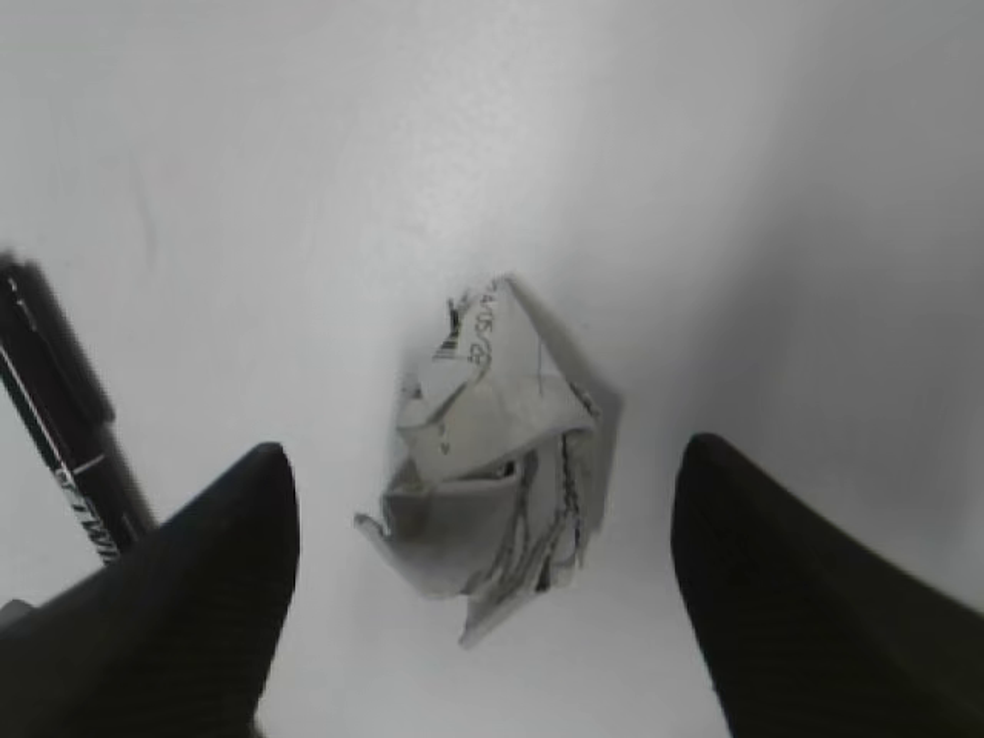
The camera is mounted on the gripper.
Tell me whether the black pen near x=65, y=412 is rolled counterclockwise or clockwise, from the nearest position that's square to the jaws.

CCW

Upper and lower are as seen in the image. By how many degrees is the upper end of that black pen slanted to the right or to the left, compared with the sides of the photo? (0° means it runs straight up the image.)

22 degrees left

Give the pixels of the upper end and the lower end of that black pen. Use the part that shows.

x=3, y=262 and x=125, y=555

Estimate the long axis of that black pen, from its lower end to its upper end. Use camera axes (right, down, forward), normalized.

(-0.30, -0.94, -0.19)

